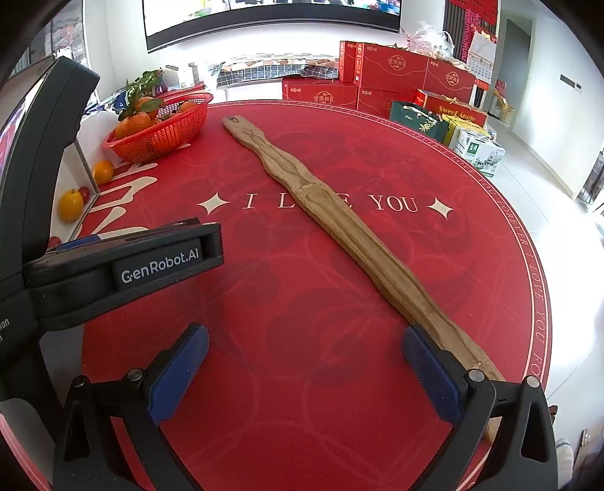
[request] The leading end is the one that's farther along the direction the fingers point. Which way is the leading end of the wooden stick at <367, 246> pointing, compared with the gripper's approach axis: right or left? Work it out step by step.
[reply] Ends: upper <223, 119>; lower <492, 391>
Axis, lower to upper (right, down, forward): [-0.54, -0.65, 0.54]
Fingers: [0.01, -0.20, 0.98]
Result: left
